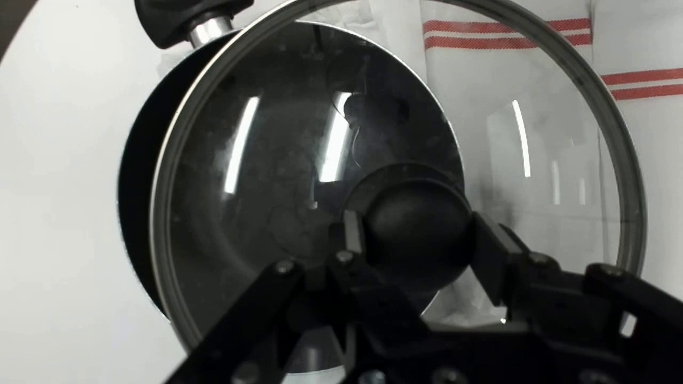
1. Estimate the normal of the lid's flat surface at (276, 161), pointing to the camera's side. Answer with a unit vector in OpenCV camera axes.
(0.04, 0.04, -1.00)
